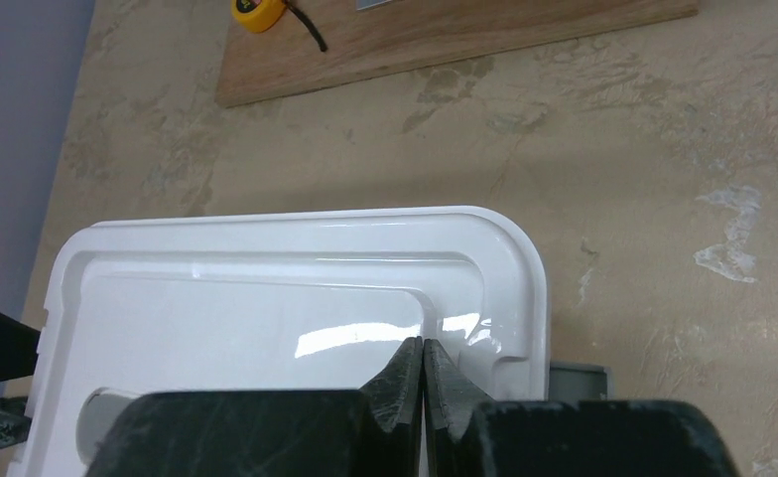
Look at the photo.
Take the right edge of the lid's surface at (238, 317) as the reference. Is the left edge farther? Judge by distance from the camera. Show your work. Normal (right, down, forward): x=-0.47, y=-0.20, z=-0.86
Result: Yes
